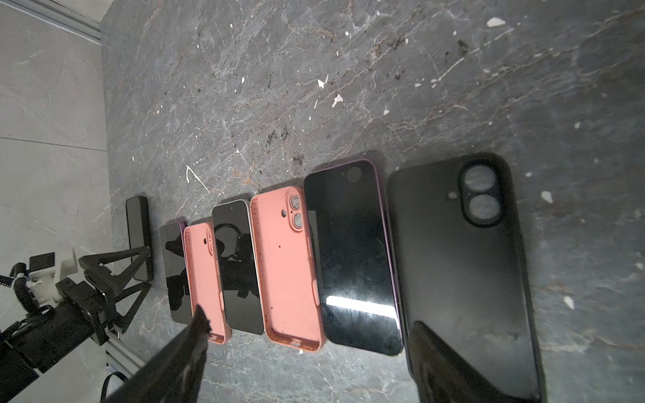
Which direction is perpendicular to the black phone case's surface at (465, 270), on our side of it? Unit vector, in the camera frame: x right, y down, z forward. [-0.51, 0.03, -0.86]
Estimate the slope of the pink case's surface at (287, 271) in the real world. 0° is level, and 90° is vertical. 1 degree
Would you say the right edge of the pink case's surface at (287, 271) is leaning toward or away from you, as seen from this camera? toward me
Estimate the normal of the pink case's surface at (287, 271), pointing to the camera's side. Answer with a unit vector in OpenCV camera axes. [-0.48, 0.03, -0.88]
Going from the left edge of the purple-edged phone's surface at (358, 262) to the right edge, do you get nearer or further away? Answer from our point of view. nearer
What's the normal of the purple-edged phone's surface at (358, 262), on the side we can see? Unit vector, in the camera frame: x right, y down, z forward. [-0.52, 0.05, -0.85]
